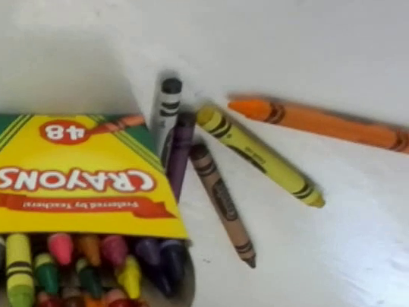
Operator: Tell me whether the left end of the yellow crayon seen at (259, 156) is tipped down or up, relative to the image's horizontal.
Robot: up
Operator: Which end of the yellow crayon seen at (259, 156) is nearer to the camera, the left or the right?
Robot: the left end
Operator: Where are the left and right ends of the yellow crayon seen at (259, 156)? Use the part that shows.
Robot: (198, 110) and (324, 204)
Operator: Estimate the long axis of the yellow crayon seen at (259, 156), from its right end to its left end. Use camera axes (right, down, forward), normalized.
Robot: (-0.63, -0.50, -0.59)
